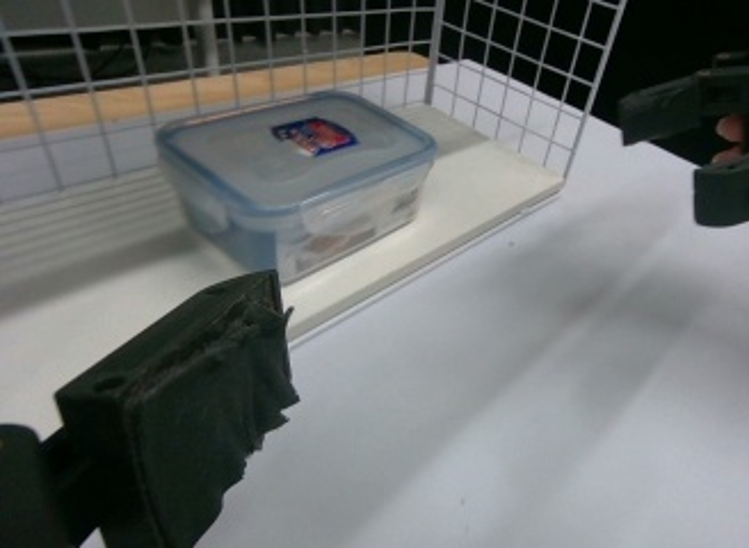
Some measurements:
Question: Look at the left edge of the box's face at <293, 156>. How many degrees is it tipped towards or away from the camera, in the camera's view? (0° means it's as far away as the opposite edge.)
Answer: 0°.

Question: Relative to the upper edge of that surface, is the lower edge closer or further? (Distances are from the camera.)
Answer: Closer.

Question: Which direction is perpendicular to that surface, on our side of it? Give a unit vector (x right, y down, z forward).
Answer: x=0.07, y=-0.73, z=-0.68

